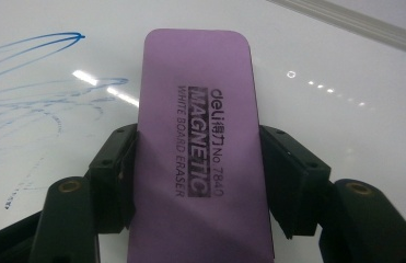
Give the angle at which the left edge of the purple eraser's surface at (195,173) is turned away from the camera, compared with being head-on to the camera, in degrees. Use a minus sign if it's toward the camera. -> -4
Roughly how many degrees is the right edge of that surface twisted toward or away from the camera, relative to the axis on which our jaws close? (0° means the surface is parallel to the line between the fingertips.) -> toward by 1 degree
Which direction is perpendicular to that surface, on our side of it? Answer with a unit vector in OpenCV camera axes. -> (0.10, -0.26, -0.96)
